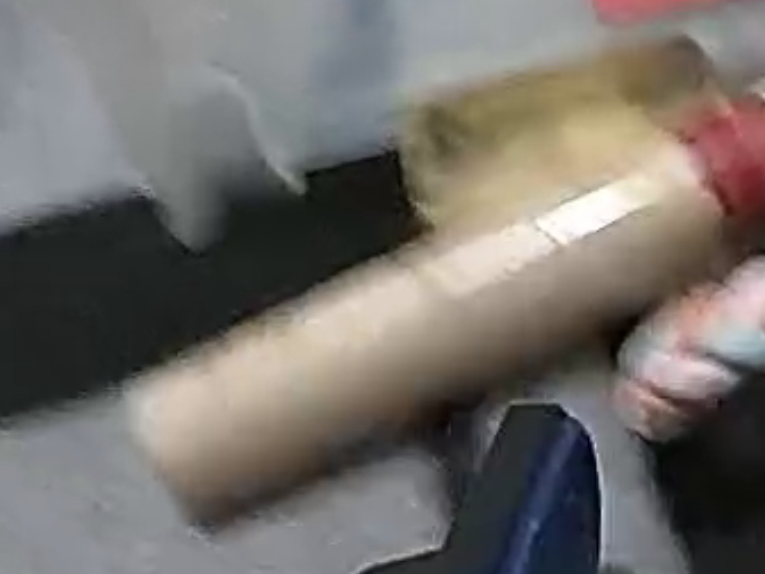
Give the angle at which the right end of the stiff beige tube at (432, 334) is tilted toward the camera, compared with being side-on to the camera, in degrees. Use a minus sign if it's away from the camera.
3

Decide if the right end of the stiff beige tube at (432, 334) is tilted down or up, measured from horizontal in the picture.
Up.

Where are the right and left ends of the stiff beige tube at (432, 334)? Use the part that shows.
(716, 198) and (150, 468)

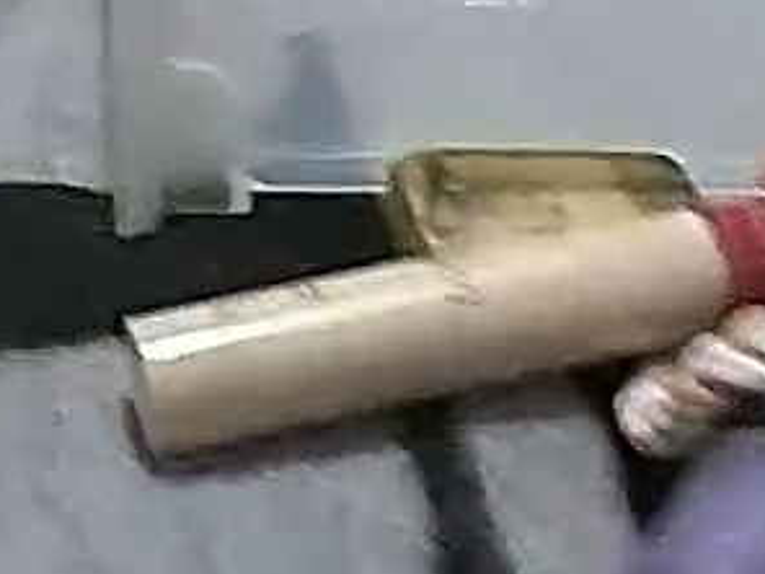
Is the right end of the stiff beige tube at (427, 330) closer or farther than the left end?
Farther.

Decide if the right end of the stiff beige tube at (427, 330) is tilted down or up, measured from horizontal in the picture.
Up.

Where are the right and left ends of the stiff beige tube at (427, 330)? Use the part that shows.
(728, 269) and (128, 393)

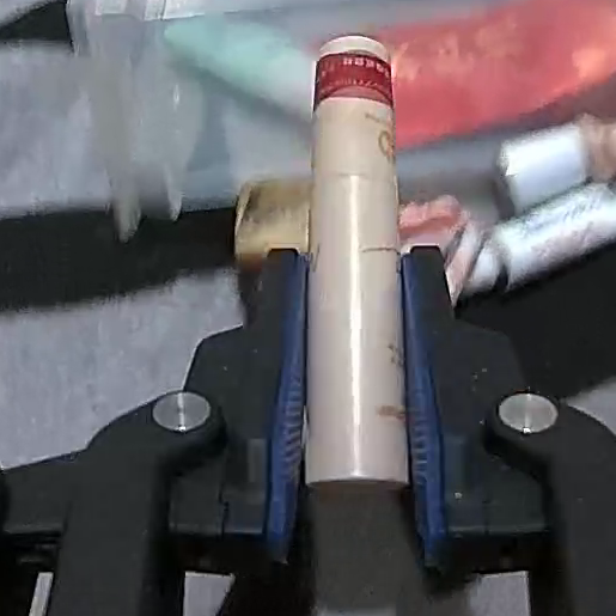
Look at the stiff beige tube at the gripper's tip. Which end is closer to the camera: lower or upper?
Lower.

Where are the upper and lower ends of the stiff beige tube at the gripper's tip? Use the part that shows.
(354, 36) and (357, 491)

